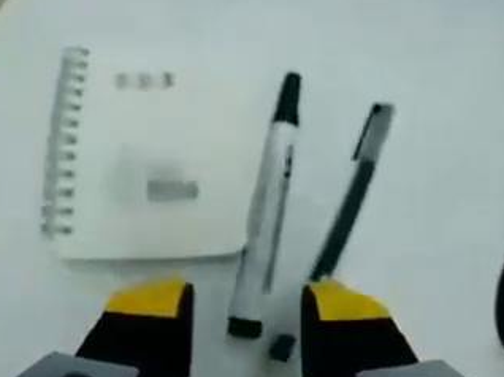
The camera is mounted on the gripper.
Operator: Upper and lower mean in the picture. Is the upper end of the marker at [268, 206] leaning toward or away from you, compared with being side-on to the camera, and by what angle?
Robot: Away by 15 degrees
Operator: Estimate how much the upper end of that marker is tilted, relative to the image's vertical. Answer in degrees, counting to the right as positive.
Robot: 11
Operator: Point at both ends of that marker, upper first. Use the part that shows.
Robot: [292, 73] and [241, 338]
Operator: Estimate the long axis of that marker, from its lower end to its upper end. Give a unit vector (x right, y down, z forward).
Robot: [0.19, -0.95, 0.26]
